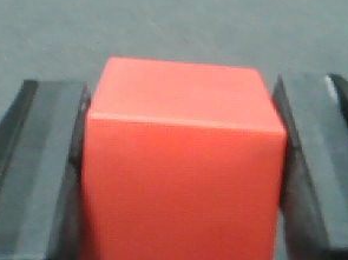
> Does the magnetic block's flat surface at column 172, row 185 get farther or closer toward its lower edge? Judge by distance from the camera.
farther
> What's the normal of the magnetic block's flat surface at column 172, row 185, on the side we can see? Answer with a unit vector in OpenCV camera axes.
[-0.01, 0.41, -0.91]
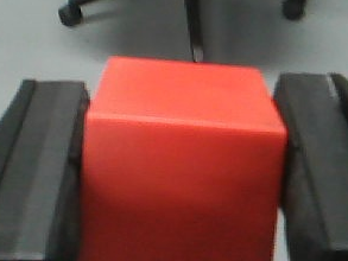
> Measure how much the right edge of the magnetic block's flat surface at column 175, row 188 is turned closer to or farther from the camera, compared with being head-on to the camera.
0 degrees
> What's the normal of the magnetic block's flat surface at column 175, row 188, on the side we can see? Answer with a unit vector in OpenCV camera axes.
[-0.01, 0.55, -0.84]
